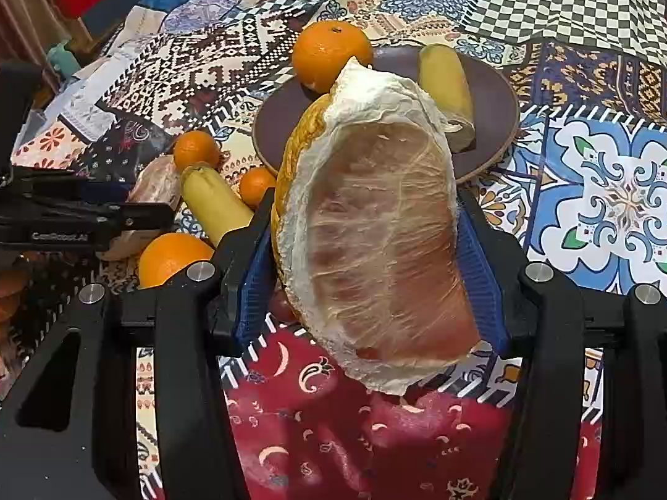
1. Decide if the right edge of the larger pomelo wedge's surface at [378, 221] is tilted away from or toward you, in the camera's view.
away from me
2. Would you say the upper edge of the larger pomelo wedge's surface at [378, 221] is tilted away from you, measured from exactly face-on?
no
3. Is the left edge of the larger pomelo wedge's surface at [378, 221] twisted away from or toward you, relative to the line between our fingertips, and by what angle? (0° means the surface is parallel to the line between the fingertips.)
toward me by 16°
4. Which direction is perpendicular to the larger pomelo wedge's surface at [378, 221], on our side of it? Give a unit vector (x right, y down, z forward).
x=0.19, y=0.34, z=-0.92
